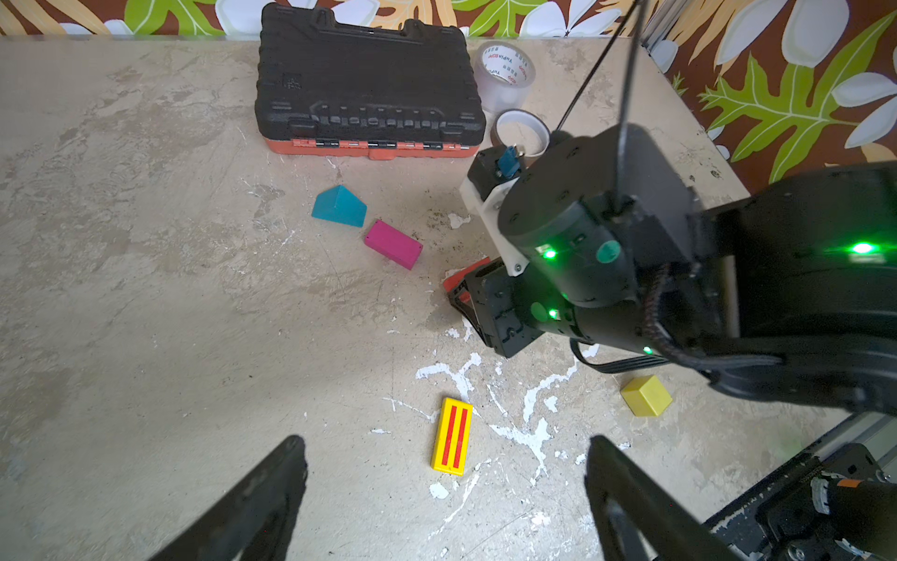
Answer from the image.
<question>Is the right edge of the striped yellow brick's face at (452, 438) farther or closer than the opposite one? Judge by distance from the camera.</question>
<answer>Farther</answer>
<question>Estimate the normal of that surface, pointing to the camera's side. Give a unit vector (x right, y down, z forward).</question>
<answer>[0.21, -0.38, -0.90]</answer>
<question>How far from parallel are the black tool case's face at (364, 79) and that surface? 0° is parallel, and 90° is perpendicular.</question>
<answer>1°</answer>
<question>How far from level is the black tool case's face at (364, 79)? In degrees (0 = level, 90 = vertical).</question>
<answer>0°</answer>
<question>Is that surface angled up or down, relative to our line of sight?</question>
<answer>Up</answer>
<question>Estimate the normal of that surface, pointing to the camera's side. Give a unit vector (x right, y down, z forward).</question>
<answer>[0.21, -0.39, -0.90]</answer>
